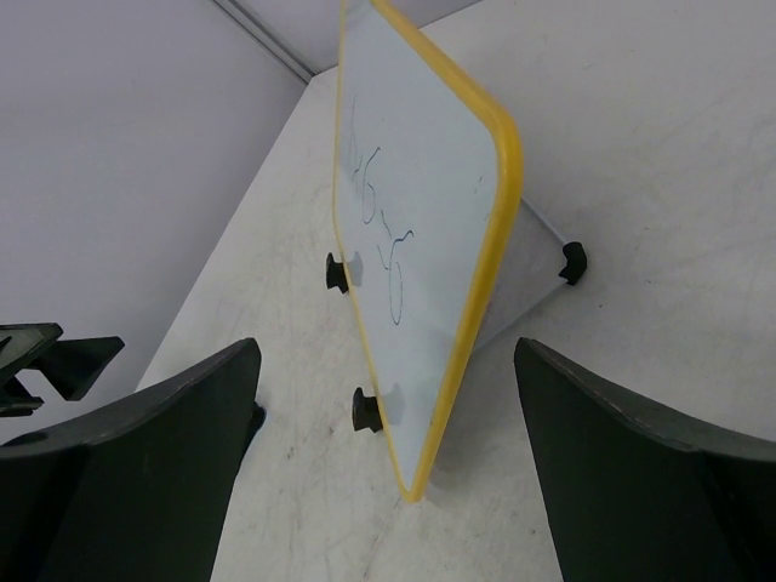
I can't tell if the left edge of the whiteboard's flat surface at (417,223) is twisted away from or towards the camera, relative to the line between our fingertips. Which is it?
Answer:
Away
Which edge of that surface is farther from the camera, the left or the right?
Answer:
Left
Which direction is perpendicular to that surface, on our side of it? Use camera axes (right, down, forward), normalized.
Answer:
x=-0.97, y=0.06, z=-0.23
